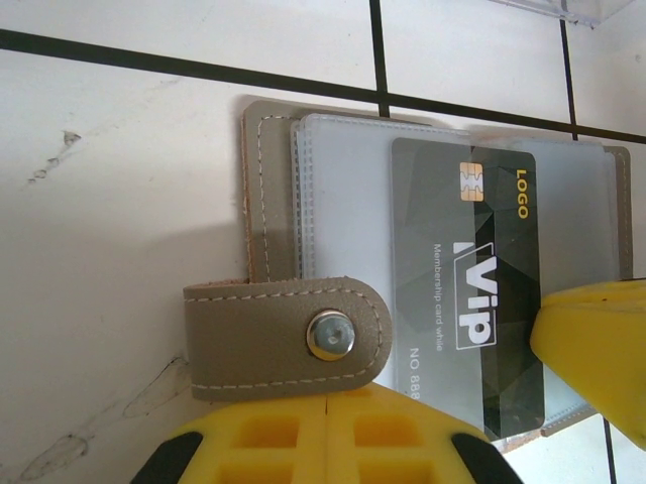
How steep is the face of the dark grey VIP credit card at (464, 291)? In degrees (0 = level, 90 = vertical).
4 degrees
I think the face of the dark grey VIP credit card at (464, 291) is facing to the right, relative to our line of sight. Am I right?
yes
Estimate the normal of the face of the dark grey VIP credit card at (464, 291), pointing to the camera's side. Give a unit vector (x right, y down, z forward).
[0.43, -0.04, -0.90]
